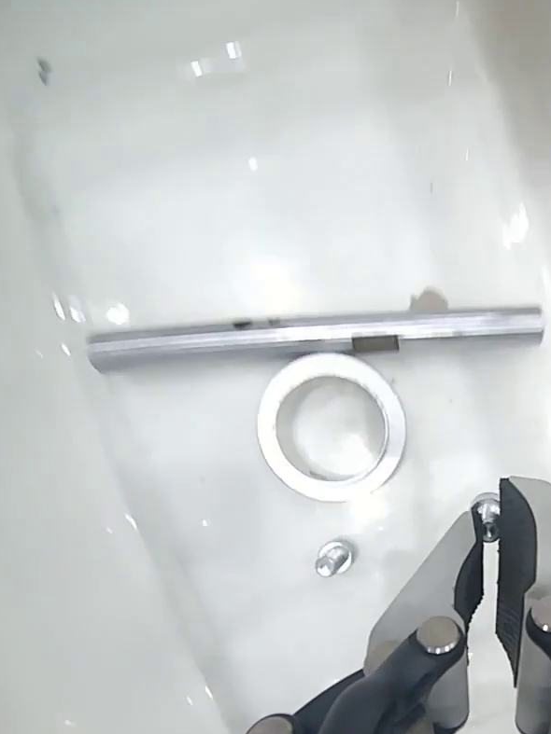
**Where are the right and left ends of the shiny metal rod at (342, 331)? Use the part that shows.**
(543, 321) and (87, 352)

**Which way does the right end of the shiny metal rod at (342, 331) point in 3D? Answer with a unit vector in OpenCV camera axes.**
x=0.94, y=-0.12, z=-0.32

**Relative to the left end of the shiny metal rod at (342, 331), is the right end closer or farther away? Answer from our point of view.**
closer

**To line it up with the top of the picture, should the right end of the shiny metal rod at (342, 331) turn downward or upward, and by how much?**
turn it downward by 4°

